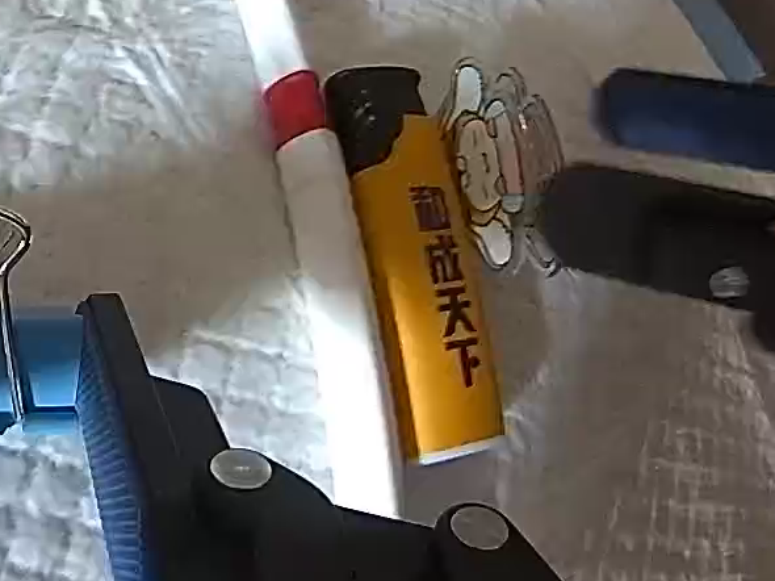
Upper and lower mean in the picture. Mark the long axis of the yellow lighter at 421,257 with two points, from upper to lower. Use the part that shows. 369,61 and 455,457
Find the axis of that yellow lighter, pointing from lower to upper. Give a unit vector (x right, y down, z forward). [-0.21, -0.96, 0.20]
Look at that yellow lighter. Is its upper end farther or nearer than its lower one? farther
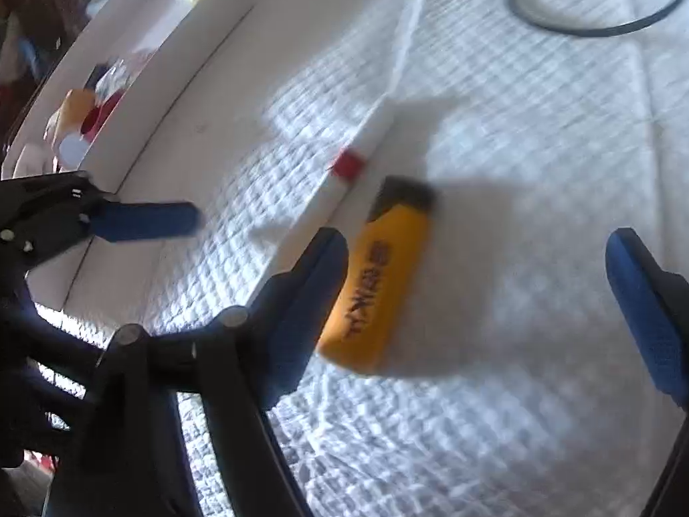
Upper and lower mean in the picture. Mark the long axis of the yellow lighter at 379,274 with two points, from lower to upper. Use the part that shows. 346,369 and 414,179
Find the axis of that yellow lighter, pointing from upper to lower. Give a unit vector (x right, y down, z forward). [-0.37, 0.92, -0.11]
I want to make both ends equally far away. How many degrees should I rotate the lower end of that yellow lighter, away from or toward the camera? turn it 6° away from the camera
